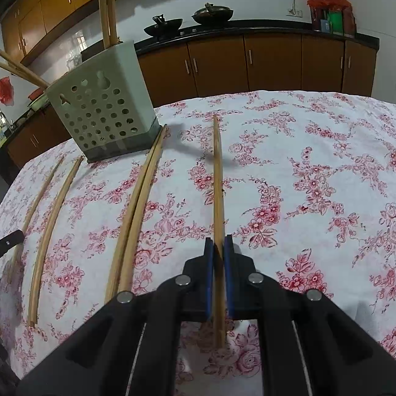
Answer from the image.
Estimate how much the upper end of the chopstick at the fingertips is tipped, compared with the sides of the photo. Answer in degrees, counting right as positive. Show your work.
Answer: Ends: upper x=217, y=114; lower x=220, y=347
Result: -1
